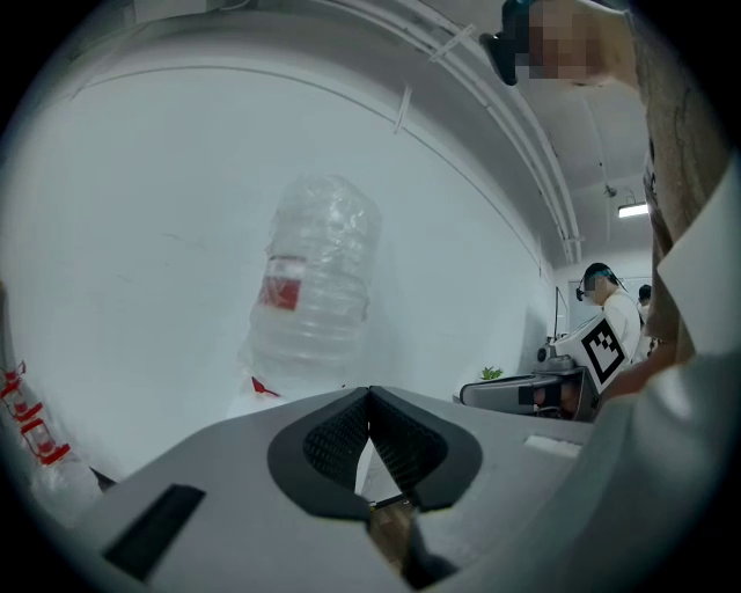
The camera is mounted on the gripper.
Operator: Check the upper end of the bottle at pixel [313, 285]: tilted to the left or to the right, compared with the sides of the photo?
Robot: right
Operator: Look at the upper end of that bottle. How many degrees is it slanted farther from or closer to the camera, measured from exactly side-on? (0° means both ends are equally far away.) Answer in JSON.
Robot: {"direction": "farther", "degrees": 5}
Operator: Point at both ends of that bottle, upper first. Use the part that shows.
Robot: [343, 177] and [294, 396]
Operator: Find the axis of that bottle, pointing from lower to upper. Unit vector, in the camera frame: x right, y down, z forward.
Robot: x=0.20, y=-0.98, z=0.06
